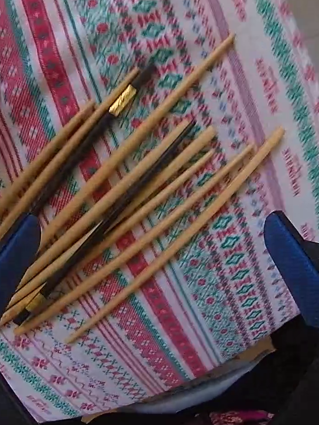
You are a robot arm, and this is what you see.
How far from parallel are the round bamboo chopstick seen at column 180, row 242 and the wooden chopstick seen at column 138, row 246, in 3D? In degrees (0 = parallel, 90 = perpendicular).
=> 6 deg.
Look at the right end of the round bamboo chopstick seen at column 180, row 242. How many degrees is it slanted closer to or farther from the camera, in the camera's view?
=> 7 deg closer.
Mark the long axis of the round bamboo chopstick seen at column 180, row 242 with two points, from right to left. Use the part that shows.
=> column 282, row 128 and column 65, row 342
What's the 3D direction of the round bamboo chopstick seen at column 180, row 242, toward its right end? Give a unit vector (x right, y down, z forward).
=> (0.70, -0.71, -0.07)
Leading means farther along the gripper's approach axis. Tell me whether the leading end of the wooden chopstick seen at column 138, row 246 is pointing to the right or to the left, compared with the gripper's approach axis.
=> Right.
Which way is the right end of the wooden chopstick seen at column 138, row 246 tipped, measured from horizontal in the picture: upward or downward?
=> Up.
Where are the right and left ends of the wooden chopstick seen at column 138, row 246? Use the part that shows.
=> column 252, row 145 and column 15, row 334
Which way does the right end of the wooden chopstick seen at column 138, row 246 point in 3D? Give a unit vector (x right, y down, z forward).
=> (0.76, -0.65, -0.02)
